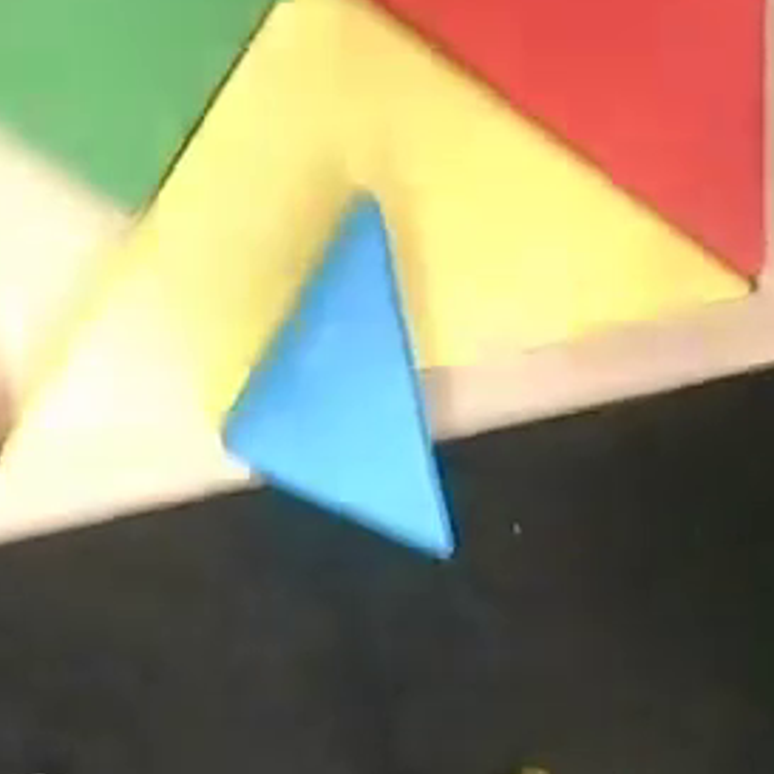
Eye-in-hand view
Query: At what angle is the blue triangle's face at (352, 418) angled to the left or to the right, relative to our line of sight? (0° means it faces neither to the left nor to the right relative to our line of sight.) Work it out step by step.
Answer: Normal (right, down, forward): (-0.05, 0.27, -0.96)
Result: Left by 4 degrees.
